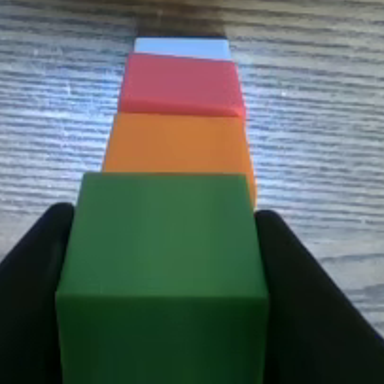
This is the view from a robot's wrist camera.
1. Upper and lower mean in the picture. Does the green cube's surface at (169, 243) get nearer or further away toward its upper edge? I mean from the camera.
Further away
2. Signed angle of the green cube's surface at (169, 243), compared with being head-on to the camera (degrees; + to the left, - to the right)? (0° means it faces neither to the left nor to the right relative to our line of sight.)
-2
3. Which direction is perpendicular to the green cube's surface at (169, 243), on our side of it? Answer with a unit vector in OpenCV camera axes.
[0.04, -0.79, -0.61]
